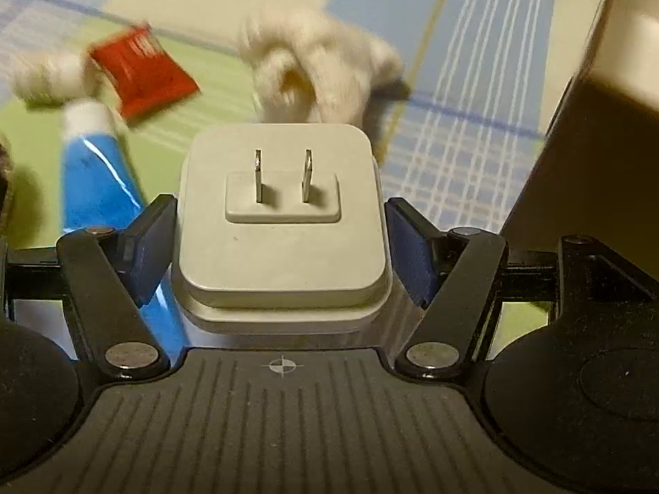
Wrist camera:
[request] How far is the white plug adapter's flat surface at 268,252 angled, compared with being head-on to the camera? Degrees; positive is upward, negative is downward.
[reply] 29
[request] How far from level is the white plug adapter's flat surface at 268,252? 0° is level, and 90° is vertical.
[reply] 5°
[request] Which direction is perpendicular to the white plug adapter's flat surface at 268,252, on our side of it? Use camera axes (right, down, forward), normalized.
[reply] [0.04, -0.49, -0.87]
